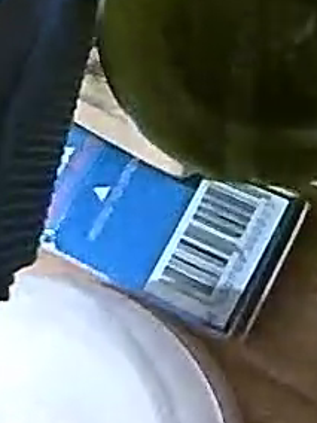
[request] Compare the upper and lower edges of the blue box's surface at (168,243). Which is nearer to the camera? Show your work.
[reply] Normal (right, down, forward): (-0.33, -0.17, -0.93)
Result: The lower edge
